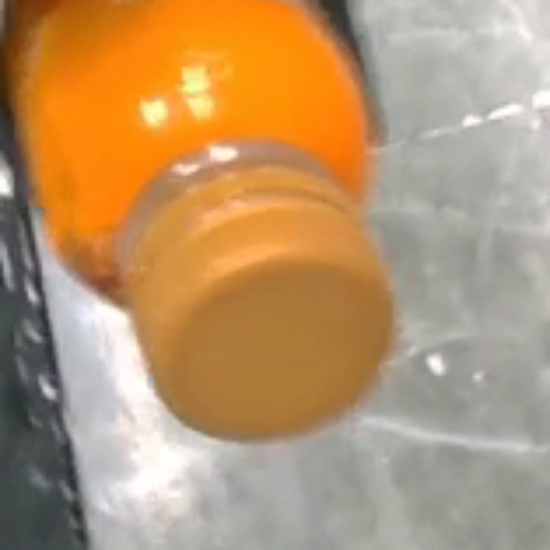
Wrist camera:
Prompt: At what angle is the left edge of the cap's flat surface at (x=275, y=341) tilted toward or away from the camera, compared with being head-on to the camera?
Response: toward by 22 deg

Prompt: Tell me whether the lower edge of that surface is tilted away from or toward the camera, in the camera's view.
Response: away

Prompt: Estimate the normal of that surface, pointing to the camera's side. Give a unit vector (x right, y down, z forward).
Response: (0.30, 0.53, -0.79)

